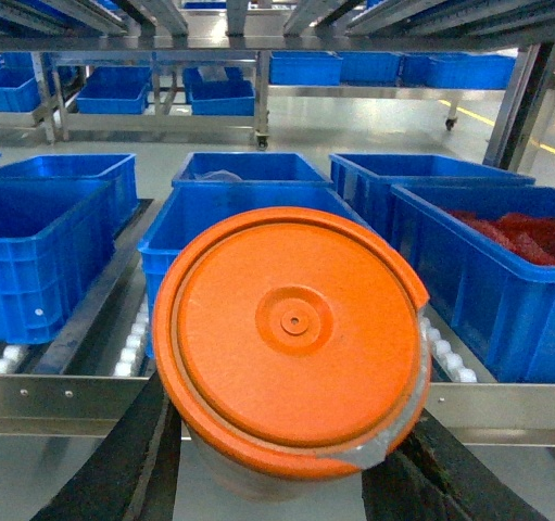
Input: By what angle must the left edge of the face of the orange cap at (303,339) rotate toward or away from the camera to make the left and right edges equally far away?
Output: Turn it 11° away from the camera.
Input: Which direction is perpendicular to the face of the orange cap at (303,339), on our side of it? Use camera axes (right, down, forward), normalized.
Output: [0.13, -0.30, -0.95]
